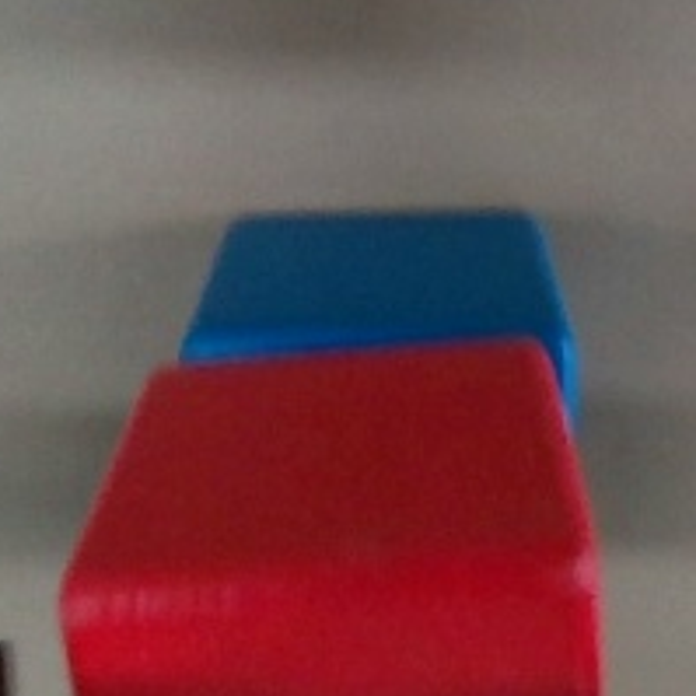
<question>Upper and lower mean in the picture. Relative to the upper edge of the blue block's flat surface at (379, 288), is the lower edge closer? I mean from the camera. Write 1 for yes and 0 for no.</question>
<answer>1</answer>
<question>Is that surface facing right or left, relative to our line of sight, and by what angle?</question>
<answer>2° left</answer>
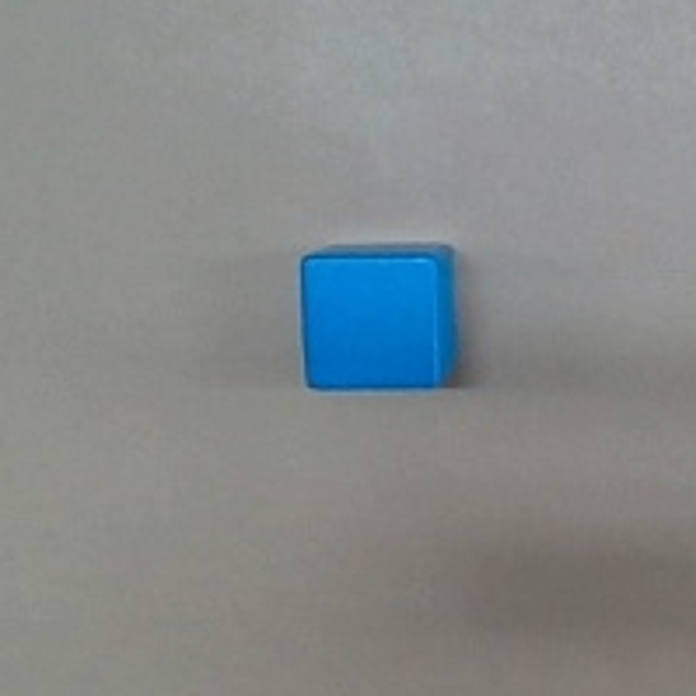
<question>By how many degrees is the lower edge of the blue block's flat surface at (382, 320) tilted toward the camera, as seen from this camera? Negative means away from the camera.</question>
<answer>-7</answer>
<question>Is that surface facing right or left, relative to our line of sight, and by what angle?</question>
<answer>11° left</answer>
